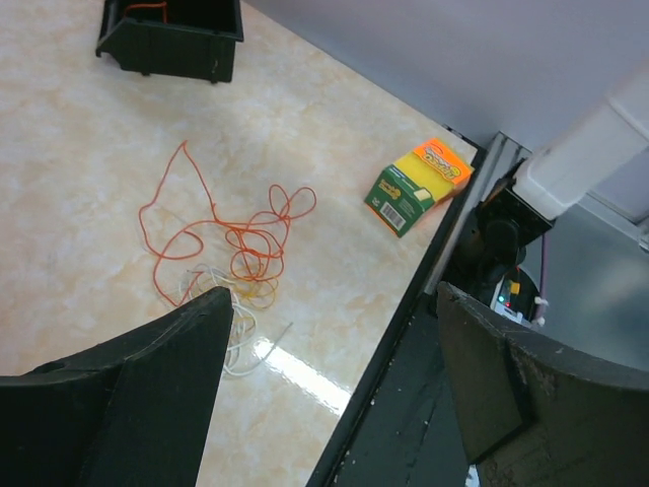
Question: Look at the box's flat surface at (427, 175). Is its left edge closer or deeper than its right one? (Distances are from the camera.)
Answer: Closer.

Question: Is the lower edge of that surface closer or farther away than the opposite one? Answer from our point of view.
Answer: Closer.

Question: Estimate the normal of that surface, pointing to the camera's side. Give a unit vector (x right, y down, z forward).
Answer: [0.26, -0.50, -0.82]

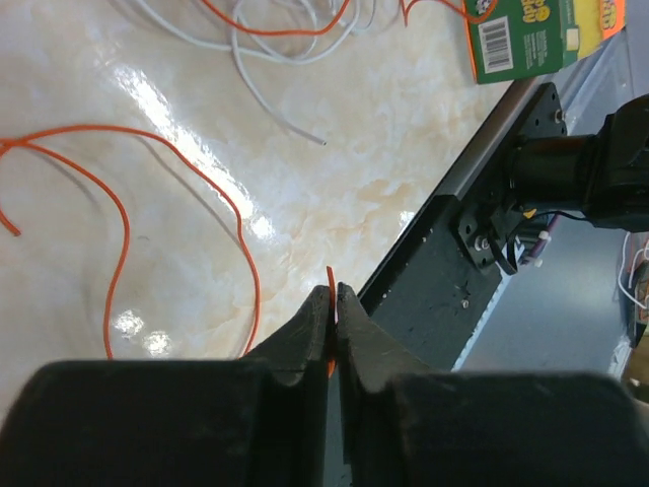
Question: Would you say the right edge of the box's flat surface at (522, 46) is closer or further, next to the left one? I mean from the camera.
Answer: Closer.

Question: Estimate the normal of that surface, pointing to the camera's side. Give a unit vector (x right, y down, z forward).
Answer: [-0.70, 0.52, -0.49]

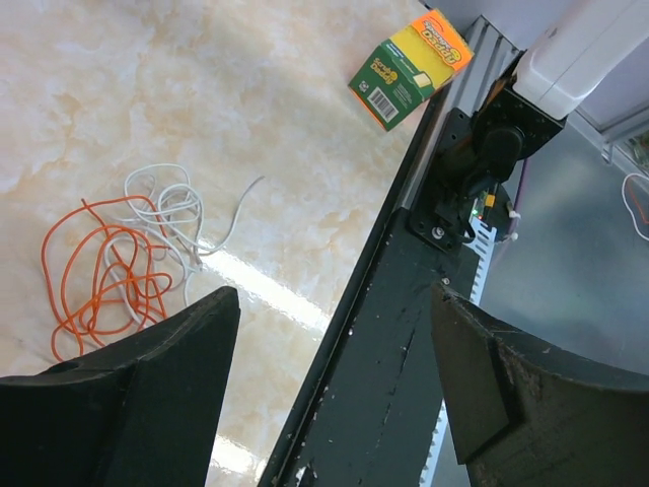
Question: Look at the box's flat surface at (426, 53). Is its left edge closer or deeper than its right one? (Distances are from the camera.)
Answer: Closer.

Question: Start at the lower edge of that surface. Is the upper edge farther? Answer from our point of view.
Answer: Yep.

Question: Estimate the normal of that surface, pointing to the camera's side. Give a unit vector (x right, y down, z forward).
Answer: [0.42, -0.27, -0.87]

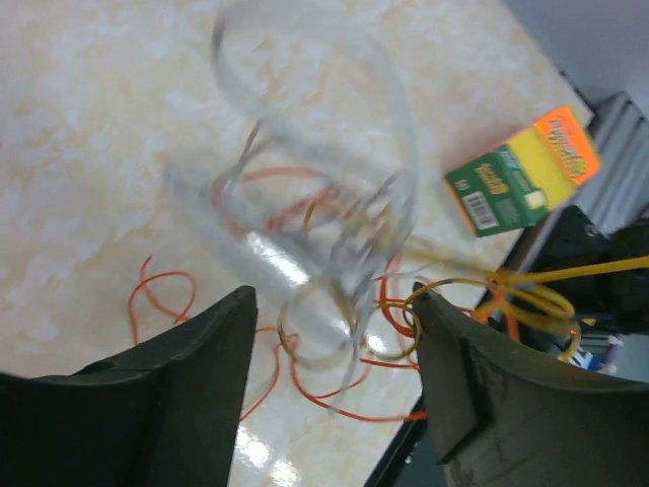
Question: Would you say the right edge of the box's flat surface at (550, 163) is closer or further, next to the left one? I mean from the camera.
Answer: Further.

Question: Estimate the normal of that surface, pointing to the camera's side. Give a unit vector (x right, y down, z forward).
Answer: [0.35, -0.17, -0.92]

